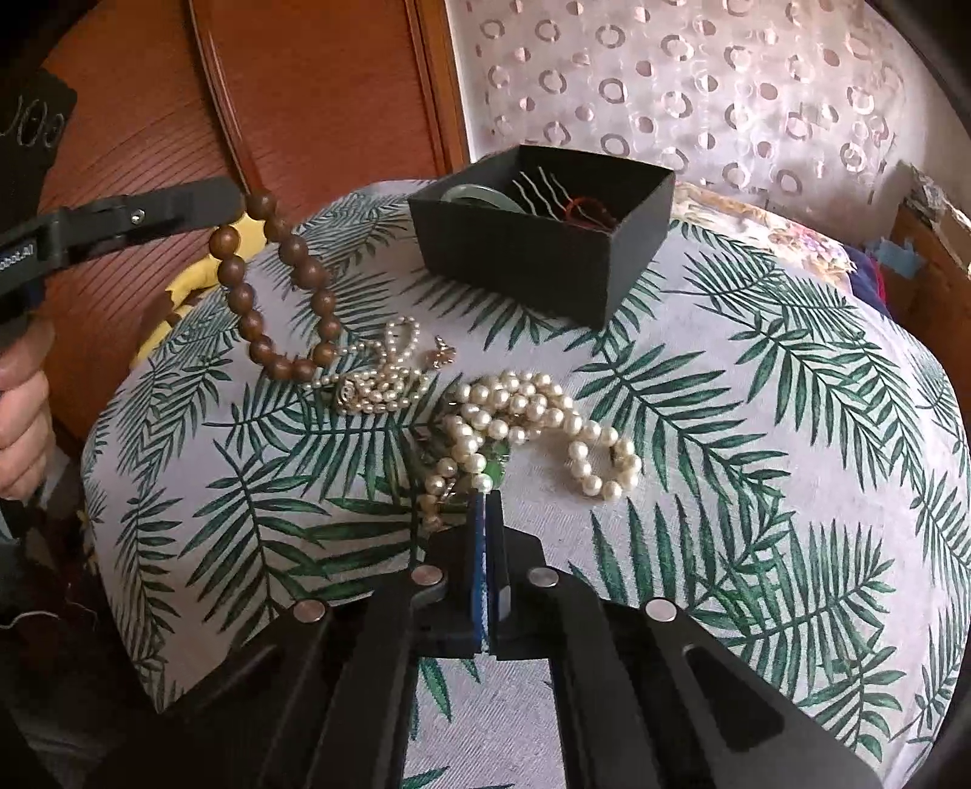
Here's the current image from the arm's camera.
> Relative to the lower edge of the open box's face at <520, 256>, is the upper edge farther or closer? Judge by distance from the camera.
closer
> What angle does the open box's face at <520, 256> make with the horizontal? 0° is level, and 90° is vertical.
89°
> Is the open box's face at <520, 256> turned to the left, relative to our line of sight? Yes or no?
yes
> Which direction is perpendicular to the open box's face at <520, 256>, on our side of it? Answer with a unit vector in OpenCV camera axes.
[-0.59, 0.68, -0.43]
